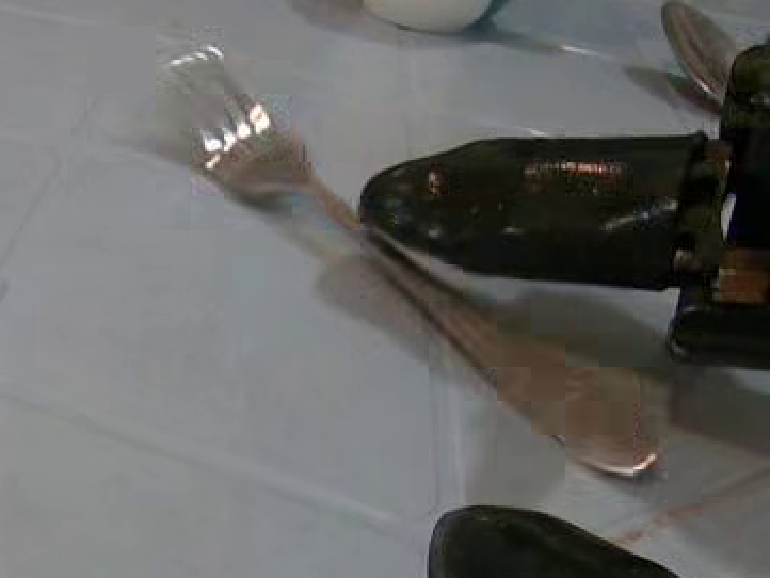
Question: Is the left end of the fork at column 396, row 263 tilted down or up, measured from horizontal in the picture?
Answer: Up

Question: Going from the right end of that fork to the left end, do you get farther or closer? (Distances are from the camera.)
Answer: Farther

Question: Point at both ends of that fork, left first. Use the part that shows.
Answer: column 156, row 78 and column 652, row 464

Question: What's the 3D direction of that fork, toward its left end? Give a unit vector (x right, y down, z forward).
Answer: [-0.67, -0.56, 0.49]

